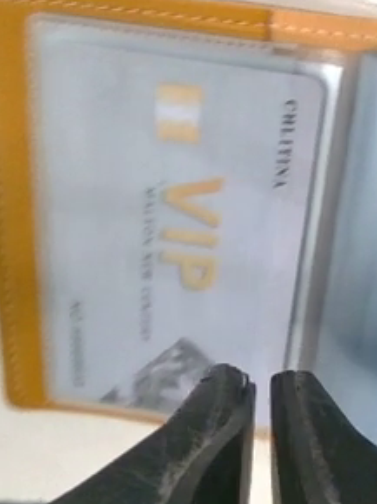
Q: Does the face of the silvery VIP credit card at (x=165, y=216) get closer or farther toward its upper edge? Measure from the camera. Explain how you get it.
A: Normal (right, down, forward): [-0.29, 0.44, -0.85]
Result: closer
